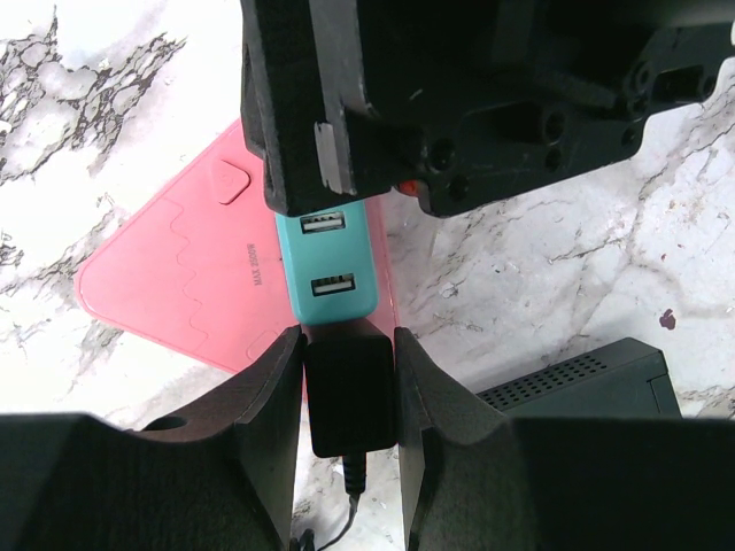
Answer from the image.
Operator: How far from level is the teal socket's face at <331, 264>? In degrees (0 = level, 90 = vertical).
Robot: 10°
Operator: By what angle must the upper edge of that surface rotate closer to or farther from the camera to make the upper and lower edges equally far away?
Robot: 0°
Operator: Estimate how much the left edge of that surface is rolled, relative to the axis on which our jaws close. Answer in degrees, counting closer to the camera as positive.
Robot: 9
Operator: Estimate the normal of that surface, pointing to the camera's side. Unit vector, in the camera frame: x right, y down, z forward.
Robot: (0.15, 0.03, -0.99)
